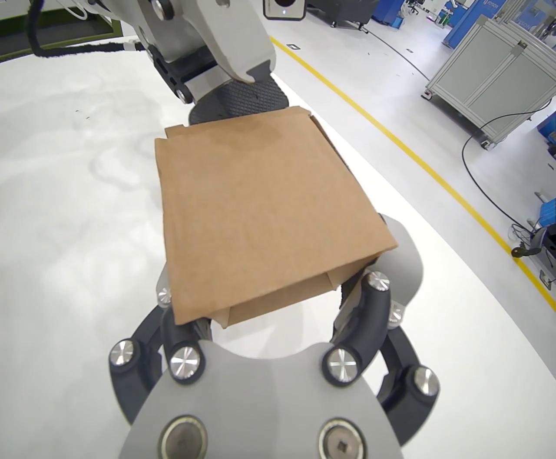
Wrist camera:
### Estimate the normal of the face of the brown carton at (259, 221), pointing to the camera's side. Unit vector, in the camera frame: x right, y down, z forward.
(0.07, -0.44, -0.90)

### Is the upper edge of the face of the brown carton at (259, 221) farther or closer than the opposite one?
Farther.

